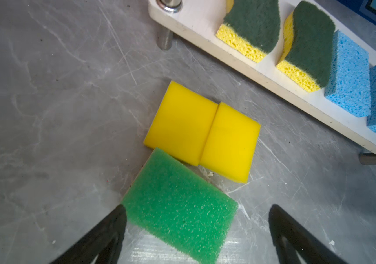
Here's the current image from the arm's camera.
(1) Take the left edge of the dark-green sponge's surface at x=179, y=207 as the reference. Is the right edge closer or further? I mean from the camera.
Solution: Further.
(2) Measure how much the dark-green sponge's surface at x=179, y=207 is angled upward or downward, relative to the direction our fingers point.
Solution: Up by 38°.
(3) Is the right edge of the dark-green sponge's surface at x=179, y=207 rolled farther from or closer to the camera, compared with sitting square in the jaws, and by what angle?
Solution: Farther by 16°.
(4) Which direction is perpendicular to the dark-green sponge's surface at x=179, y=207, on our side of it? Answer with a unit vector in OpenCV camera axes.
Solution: [0.23, -0.17, -0.96]
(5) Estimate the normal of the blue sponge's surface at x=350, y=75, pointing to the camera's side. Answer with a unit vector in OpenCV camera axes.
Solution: [0.23, -0.19, -0.95]
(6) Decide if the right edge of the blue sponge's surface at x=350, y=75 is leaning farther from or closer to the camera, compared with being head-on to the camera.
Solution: Farther.
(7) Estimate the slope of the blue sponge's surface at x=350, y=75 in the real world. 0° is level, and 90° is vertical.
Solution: 0°.
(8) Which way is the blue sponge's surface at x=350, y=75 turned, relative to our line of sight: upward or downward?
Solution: Up.
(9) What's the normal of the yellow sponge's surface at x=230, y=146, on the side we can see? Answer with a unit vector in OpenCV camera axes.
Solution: [0.20, -0.18, -0.96]
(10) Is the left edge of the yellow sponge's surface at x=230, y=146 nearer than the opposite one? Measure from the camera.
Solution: Yes.
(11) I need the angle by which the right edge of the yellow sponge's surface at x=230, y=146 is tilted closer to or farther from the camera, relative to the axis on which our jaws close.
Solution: Farther by 15°.
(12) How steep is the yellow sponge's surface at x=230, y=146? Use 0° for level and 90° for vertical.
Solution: 2°.
